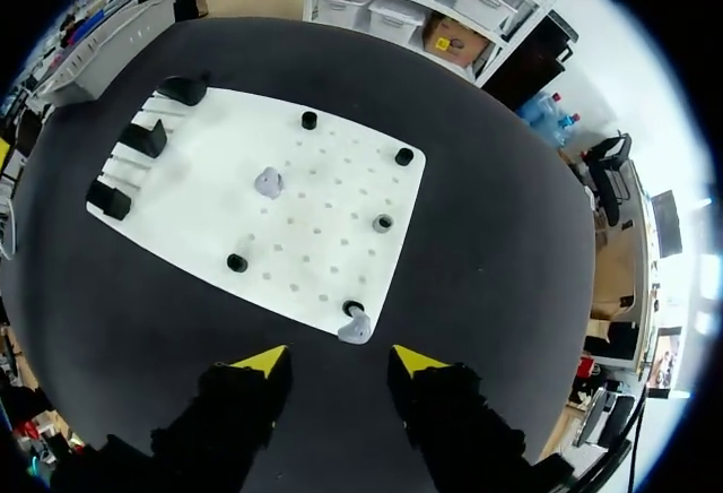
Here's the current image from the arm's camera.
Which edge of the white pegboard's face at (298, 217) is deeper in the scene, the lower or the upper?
Upper.

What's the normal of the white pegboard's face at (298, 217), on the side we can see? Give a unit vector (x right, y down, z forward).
[0.22, -0.17, -0.96]

